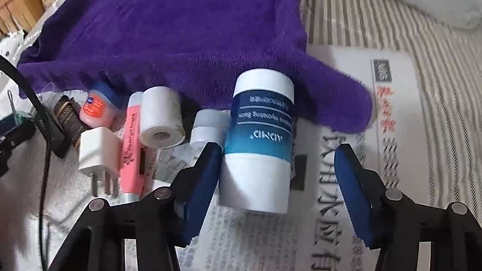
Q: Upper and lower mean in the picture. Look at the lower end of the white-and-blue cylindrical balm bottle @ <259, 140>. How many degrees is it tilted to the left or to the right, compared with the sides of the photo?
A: To the left by 5 deg
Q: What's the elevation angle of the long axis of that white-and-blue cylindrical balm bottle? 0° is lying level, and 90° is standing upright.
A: 6 deg
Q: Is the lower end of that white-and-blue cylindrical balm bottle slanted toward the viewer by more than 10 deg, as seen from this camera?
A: Yes
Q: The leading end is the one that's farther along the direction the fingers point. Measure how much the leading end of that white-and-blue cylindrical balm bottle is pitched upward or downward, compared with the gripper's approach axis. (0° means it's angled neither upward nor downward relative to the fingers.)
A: Upward by 45 deg
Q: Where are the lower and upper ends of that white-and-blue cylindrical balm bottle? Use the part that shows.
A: <253, 211> and <266, 69>
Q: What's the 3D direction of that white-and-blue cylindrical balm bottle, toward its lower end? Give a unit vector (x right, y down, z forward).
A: (-0.12, 0.95, -0.29)
